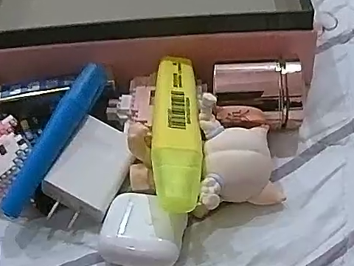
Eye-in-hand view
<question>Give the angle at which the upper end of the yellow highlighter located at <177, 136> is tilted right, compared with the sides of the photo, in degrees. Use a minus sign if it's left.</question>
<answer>0</answer>
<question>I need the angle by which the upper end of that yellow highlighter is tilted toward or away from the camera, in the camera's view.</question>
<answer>40 degrees away from the camera</answer>
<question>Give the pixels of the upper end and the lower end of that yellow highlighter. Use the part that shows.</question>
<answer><177, 56> and <178, 215></answer>
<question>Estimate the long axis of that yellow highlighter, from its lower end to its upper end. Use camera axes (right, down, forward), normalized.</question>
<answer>x=0.00, y=-0.78, z=0.62</answer>
